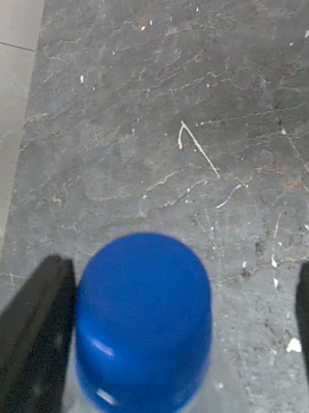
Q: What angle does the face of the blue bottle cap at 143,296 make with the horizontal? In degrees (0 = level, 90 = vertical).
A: 57°
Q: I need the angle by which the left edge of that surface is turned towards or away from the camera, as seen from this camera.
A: 0°
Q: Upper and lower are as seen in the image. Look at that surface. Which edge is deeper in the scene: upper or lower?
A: Upper
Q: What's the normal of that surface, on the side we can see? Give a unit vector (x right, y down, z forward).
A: [0.01, -0.56, -0.83]
